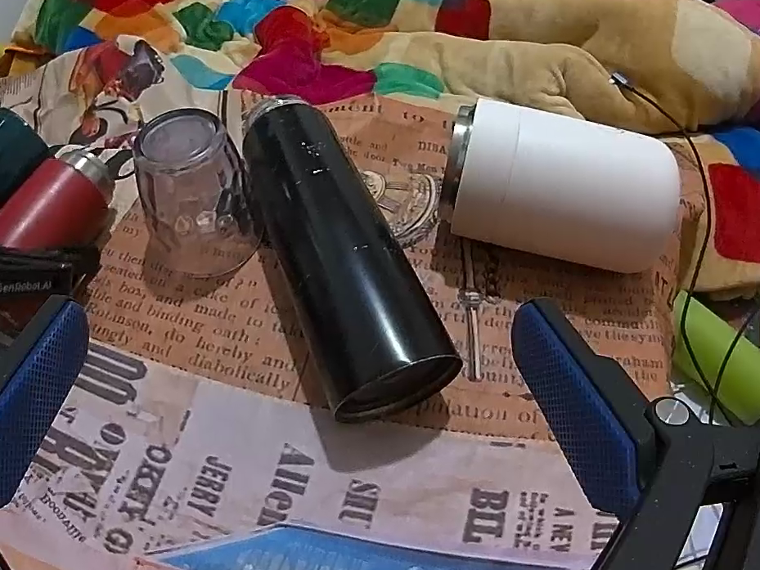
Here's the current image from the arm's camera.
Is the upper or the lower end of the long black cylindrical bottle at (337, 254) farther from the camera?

upper

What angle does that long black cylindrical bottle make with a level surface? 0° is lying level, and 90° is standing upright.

1 degree

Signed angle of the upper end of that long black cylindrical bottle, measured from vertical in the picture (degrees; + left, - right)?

24

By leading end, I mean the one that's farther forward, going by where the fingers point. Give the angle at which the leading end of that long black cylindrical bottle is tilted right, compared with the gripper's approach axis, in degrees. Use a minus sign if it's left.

-18

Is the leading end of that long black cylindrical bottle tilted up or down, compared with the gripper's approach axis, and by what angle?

26 degrees up

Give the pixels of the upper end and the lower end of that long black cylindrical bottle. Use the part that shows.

(267, 100) and (406, 407)

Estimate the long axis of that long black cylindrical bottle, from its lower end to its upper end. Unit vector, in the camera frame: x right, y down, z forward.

[-0.39, -0.77, 0.50]

